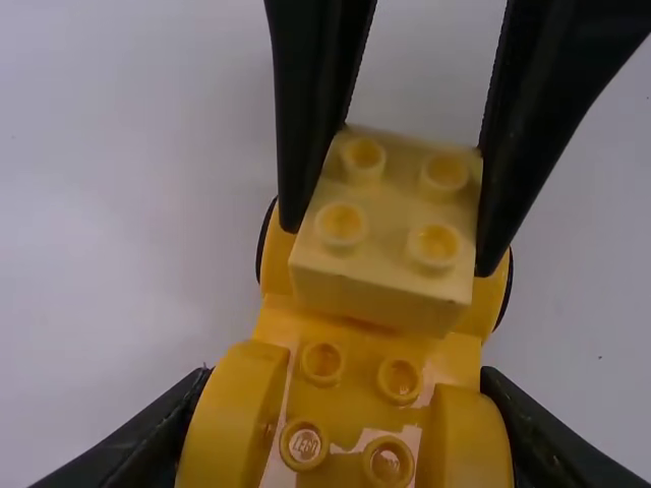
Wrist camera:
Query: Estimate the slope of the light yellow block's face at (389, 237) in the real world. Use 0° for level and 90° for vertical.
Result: 4 deg
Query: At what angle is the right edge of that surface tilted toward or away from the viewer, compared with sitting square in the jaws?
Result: away by 2 deg
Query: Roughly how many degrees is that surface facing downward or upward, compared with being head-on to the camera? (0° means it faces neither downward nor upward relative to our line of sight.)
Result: up by 29 deg
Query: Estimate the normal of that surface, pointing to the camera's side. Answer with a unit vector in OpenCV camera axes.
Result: [0.00, -0.47, -0.89]
